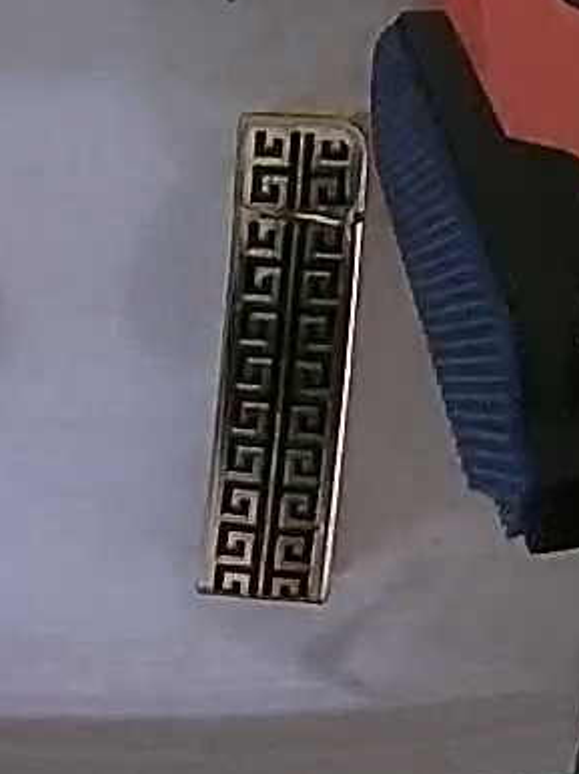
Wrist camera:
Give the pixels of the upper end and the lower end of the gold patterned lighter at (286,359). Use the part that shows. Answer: (308,112) and (259,603)
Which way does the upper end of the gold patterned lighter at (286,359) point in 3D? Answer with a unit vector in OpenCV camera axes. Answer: [0.08, -0.98, -0.16]
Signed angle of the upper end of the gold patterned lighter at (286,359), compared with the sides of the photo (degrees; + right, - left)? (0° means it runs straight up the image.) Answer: 6
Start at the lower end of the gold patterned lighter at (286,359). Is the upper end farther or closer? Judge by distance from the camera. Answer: Closer
